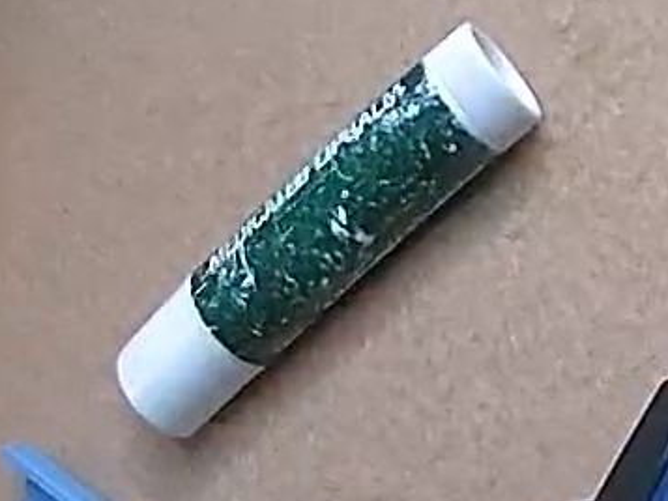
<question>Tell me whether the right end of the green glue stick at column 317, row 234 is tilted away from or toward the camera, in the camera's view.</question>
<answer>Toward.</answer>
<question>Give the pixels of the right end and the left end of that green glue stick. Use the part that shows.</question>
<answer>column 509, row 58 and column 137, row 417</answer>
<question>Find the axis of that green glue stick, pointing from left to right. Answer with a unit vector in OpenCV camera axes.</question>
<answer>x=0.70, y=-0.63, z=-0.35</answer>
